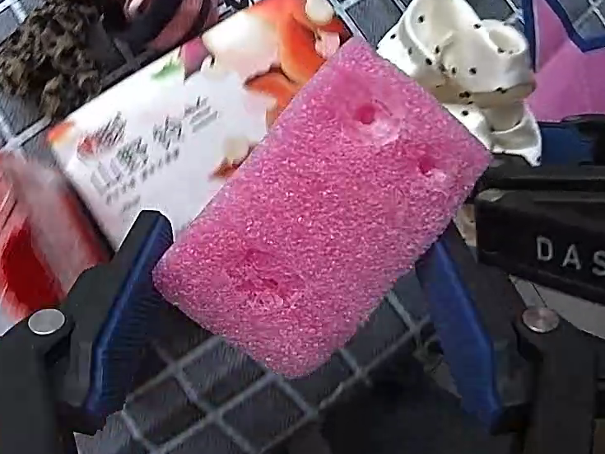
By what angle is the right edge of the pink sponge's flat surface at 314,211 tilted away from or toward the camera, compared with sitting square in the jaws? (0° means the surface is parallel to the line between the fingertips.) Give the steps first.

Normal (right, down, forward): [0.06, 0.20, -0.98]
Line between the fingertips: [1.00, 0.00, 0.04]
Result: 2 deg away

